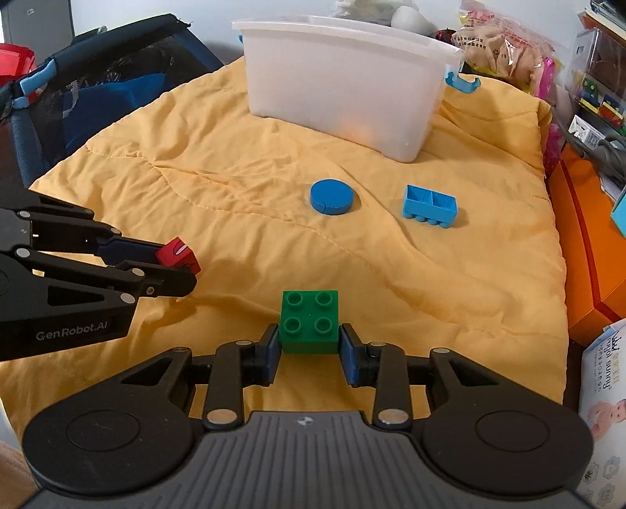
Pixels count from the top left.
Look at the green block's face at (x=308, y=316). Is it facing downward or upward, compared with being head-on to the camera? Upward
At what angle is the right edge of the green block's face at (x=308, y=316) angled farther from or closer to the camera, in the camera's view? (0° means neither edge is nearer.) Closer to the camera by 4 degrees
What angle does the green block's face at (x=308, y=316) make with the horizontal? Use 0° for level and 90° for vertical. 5 degrees
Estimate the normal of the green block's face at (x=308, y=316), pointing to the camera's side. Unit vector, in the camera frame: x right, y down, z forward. (-0.06, -0.63, -0.78)
